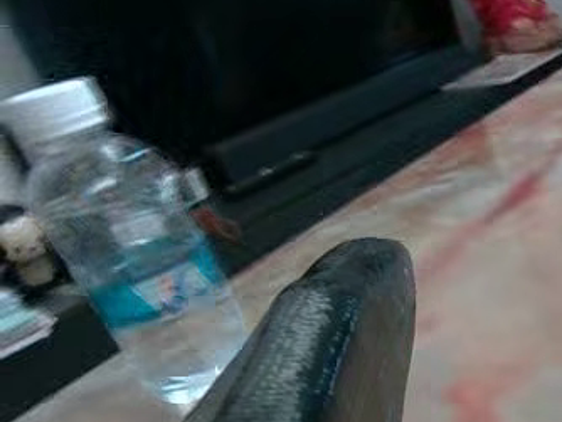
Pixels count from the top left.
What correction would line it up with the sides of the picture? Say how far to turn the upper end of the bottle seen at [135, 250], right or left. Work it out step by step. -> Ends: upper [46, 86]; lower [211, 392]
Result: Turn it 28 deg right.
